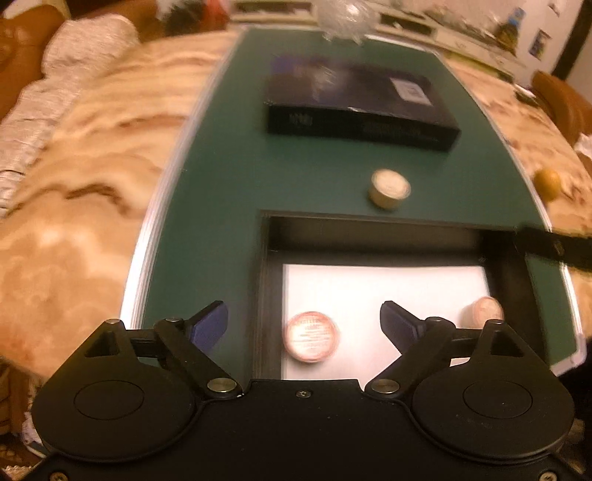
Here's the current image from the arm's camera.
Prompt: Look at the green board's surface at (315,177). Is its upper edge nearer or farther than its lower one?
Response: Farther.

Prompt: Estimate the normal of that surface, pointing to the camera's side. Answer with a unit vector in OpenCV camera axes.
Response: [0.06, -0.49, -0.87]

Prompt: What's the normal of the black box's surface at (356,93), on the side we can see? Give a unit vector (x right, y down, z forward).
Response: [0.06, -0.48, -0.88]

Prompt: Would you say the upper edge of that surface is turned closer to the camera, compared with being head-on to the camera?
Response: No.

